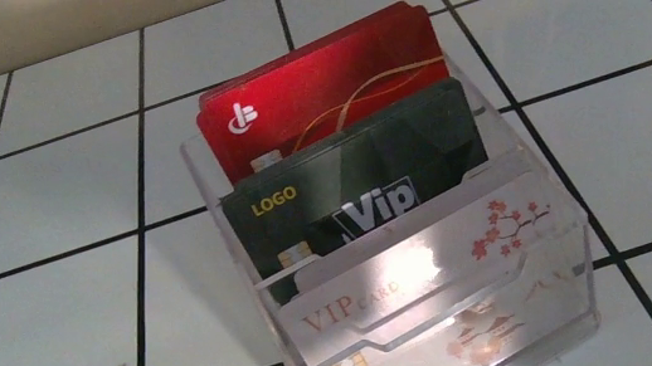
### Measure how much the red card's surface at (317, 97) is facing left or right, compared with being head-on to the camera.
8 degrees right

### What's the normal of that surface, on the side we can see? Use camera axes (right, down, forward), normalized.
x=0.15, y=0.03, z=-0.99

